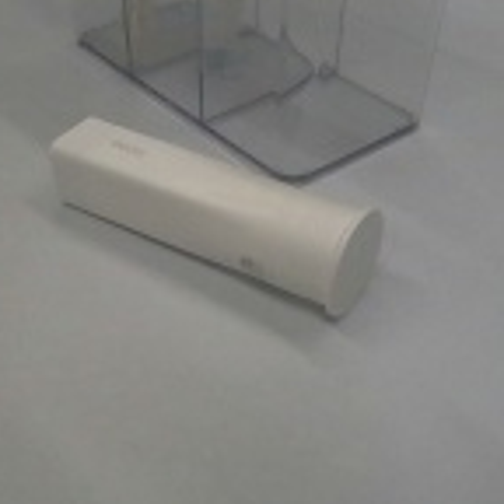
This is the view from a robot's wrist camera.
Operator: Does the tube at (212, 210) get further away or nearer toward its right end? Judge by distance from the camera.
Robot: nearer
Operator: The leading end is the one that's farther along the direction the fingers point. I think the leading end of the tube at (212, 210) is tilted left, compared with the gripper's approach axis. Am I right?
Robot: yes
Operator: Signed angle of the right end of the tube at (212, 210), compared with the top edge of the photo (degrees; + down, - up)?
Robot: 22
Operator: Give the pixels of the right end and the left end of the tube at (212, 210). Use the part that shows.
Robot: (373, 274) and (51, 146)
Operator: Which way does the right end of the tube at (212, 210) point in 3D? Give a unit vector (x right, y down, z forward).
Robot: x=0.83, y=0.35, z=-0.44
